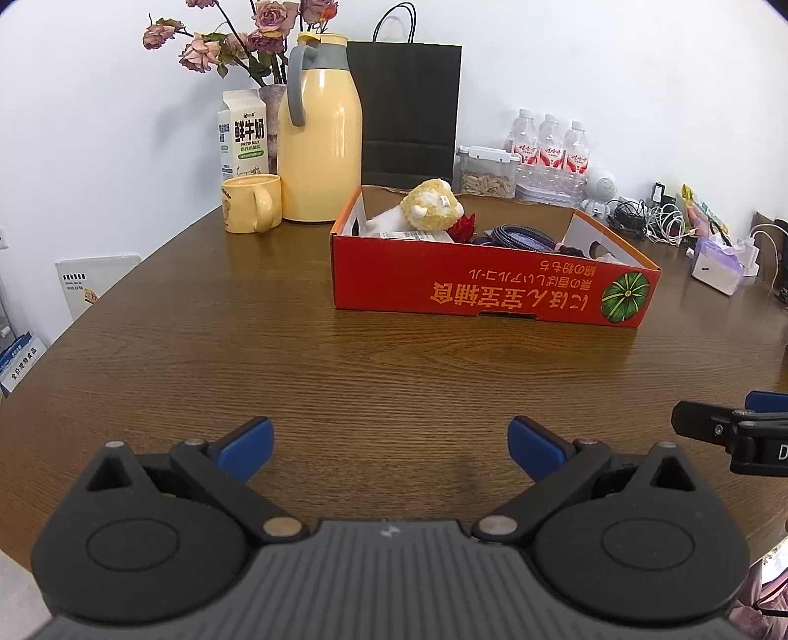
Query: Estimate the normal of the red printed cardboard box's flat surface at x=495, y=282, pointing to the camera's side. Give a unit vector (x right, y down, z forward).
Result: x=-0.01, y=0.57, z=-0.82
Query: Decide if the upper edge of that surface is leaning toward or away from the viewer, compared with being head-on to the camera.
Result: Toward
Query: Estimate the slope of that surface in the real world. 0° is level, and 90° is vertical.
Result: 87 degrees
